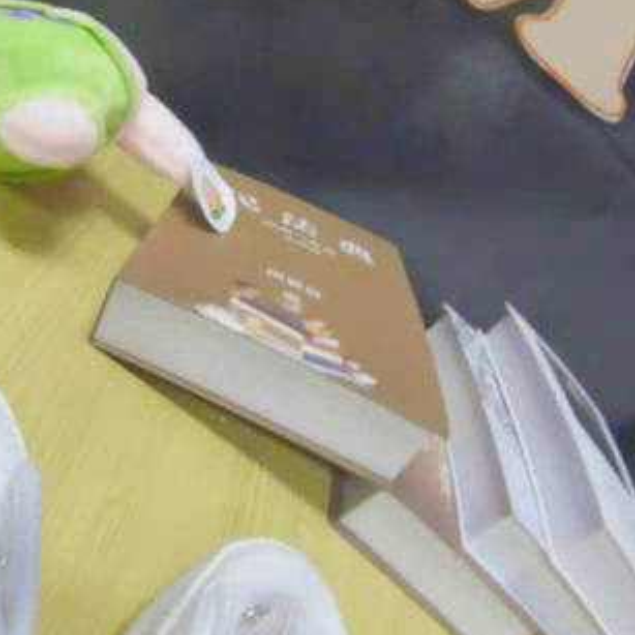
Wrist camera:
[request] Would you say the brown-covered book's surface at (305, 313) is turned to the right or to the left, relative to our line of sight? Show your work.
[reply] Normal (right, down, forward): [0.48, -0.79, -0.39]
Result: To the right
